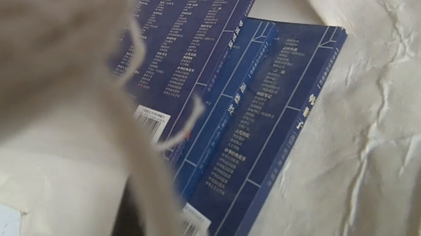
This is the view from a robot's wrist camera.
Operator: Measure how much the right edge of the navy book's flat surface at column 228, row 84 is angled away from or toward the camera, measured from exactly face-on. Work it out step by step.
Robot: Normal (right, down, forward): [-0.11, -0.44, -0.89]
Result: 4° toward
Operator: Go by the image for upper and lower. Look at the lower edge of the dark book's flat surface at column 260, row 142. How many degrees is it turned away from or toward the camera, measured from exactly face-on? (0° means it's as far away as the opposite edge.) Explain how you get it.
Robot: Normal (right, down, forward): [-0.41, -0.55, -0.73]
Result: 32° toward
